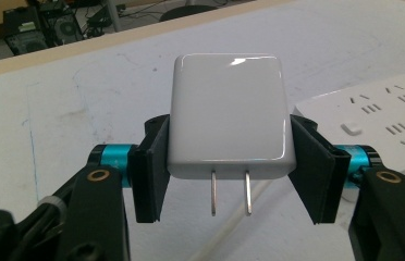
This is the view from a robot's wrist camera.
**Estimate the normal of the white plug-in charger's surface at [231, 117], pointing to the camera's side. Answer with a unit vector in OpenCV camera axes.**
x=-0.04, y=-0.43, z=-0.90

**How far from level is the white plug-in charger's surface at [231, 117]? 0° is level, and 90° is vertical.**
18 degrees

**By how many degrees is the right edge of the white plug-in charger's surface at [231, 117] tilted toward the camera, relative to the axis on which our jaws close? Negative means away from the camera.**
1

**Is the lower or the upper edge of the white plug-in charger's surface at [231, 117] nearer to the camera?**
lower

